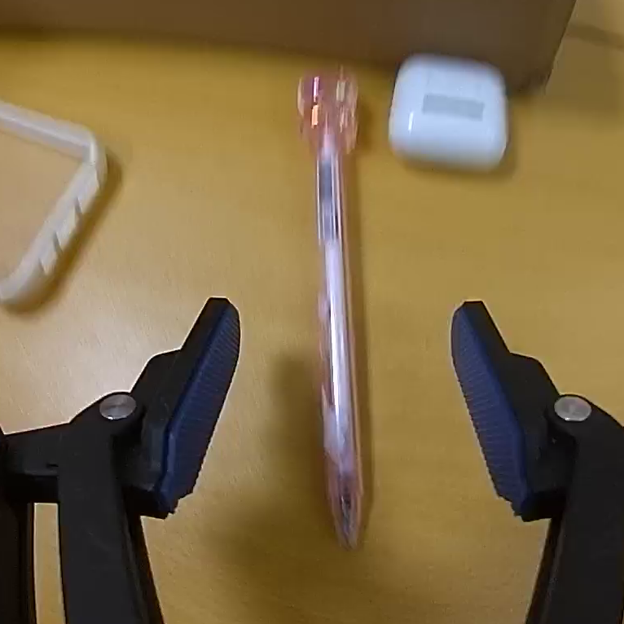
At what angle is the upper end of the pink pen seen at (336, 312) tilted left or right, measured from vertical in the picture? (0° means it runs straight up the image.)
2° left
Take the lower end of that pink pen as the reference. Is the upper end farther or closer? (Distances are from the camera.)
Farther
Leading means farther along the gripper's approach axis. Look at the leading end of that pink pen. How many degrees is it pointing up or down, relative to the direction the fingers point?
43° up
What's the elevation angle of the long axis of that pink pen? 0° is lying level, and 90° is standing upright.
2°
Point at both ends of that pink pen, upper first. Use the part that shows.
(327, 72) and (347, 548)
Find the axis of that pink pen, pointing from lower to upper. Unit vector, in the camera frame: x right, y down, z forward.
x=-0.02, y=-0.96, z=0.29
